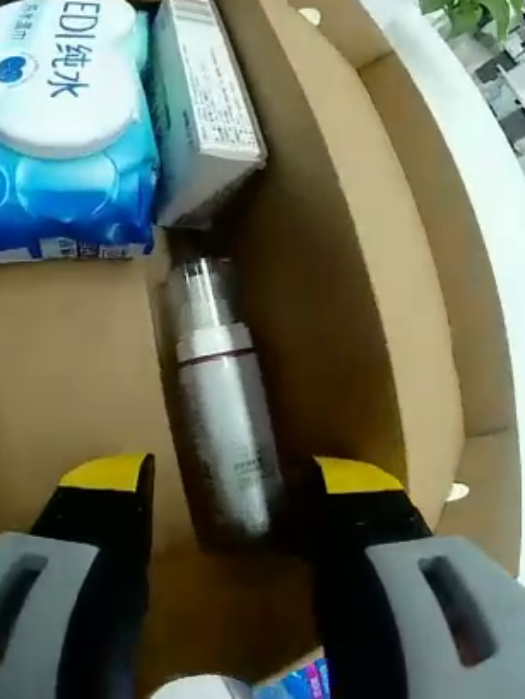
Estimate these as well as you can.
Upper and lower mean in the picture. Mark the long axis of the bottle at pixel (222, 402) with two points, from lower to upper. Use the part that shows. (256, 542) and (191, 260)
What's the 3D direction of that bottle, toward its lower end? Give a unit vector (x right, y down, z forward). [0.24, 0.97, -0.08]
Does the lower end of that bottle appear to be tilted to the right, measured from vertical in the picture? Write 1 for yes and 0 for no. 1
